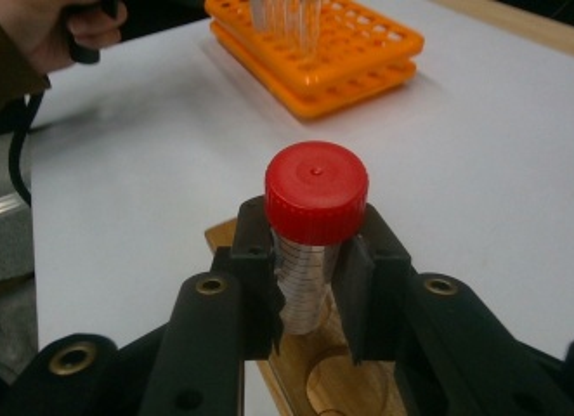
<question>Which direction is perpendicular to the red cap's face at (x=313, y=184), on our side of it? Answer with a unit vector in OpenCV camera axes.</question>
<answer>x=0.01, y=-0.63, z=-0.78</answer>
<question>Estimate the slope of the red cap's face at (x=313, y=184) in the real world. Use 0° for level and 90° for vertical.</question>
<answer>6°.</answer>
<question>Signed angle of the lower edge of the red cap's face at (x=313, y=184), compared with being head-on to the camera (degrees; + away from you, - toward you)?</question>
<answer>-42</answer>
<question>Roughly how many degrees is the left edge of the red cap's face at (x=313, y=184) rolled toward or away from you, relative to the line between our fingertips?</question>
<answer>2° away.</answer>
